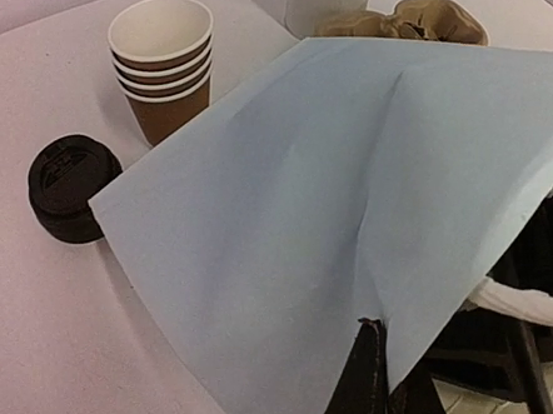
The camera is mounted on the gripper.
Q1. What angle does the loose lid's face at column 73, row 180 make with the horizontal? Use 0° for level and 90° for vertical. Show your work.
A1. Normal (right, down, forward): x=0.02, y=-0.48, z=-0.88
Up: x=0.01, y=-0.50, z=-0.86
Result: 2 degrees.

